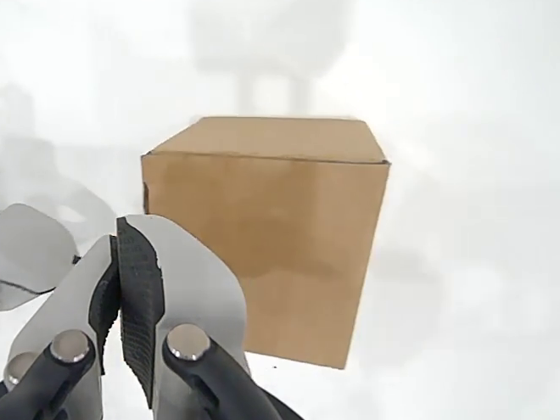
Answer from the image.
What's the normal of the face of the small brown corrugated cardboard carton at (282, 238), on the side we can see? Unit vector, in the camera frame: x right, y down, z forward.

[-0.09, 0.33, -0.94]

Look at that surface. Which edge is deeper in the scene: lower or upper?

lower

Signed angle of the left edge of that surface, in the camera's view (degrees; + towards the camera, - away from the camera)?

-5

